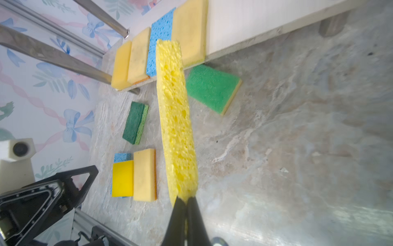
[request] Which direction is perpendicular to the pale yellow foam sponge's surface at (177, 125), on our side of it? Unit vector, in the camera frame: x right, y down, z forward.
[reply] (0.28, -0.21, -0.94)
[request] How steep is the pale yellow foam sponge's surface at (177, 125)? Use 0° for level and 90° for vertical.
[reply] 49°.
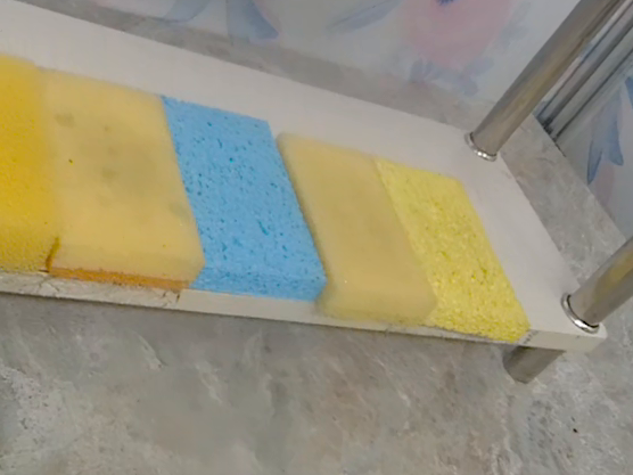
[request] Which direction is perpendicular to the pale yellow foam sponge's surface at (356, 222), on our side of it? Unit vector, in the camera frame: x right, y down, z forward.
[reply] (0.49, -0.66, -0.57)
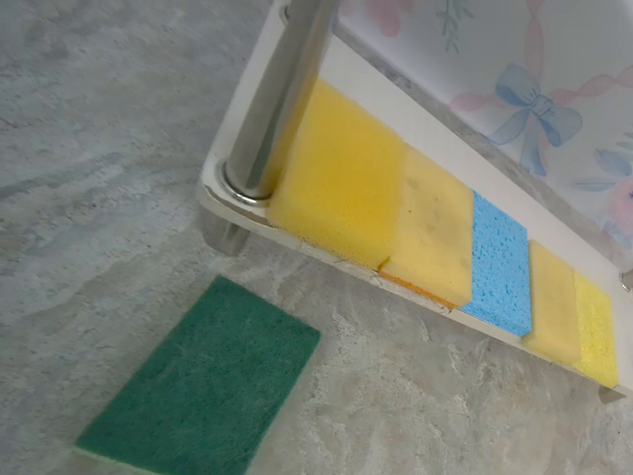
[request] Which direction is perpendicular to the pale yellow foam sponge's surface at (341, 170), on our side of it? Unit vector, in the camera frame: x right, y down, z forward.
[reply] (0.39, -0.50, -0.77)
